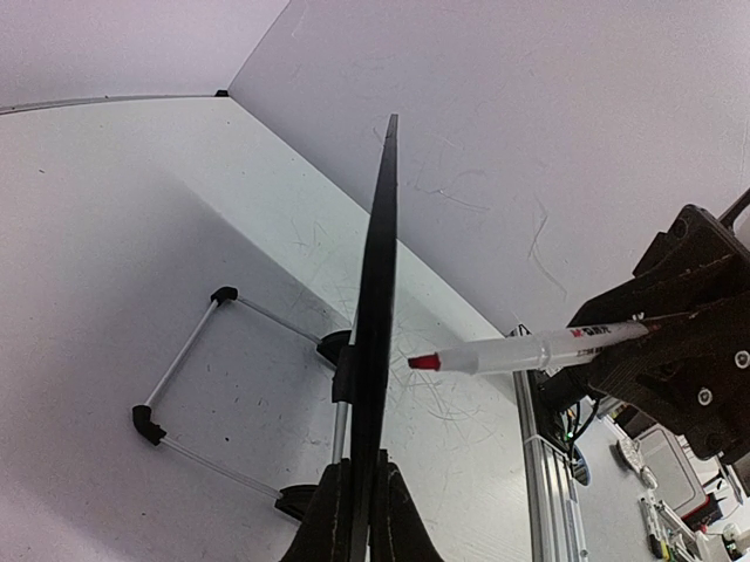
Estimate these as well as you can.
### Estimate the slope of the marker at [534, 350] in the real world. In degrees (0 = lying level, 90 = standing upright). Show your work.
Ends: right [659, 326]; left [408, 368]
Axis, left to right (right, down, forward): x=0.97, y=-0.05, z=0.22
Up: x=0.62, y=-0.66, z=-0.43
Result: 33 degrees

